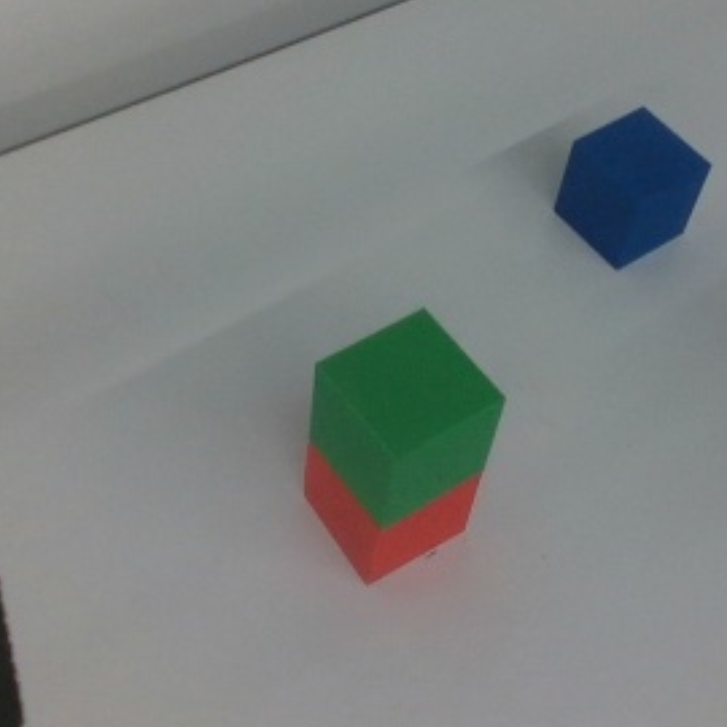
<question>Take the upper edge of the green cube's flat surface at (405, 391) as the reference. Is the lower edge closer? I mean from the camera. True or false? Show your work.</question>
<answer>Normal (right, down, forward): (0.05, -0.52, -0.85)
Result: True.</answer>
